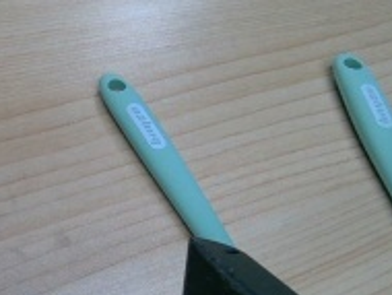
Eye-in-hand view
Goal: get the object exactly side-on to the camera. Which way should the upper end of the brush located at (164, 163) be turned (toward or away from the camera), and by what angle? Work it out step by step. Ends: upper (105, 74); lower (223, 252)
Axis, lower to upper (right, down, forward): [-0.53, -0.76, 0.37]
Result: Turn it 23° toward the camera.
